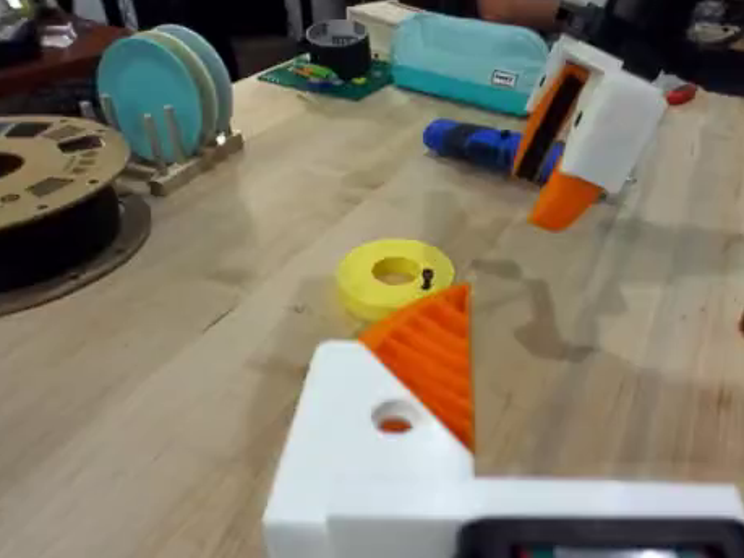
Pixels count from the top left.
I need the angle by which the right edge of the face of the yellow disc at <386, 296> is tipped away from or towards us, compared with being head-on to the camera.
towards by 3 degrees
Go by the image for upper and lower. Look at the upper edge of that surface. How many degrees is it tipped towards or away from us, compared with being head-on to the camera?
away by 51 degrees
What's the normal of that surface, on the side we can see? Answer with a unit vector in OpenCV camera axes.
x=-0.05, y=-0.80, z=-0.60
